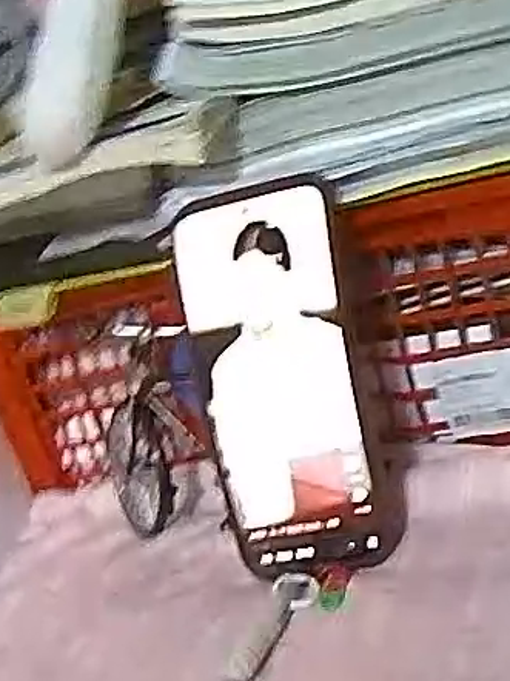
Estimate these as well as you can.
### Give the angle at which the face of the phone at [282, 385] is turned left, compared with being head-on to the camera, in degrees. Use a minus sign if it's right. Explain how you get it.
Normal (right, down, forward): [-0.42, 0.28, -0.86]
Result: 25

